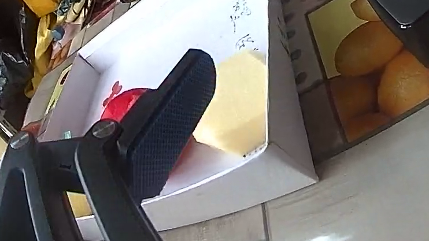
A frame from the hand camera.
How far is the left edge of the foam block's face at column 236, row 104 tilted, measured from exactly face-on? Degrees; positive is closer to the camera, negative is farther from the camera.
-36
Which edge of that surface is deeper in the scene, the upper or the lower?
upper
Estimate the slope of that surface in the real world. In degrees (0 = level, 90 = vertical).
15 deg
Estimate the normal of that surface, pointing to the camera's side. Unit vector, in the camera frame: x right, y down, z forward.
[-0.58, -0.36, -0.73]
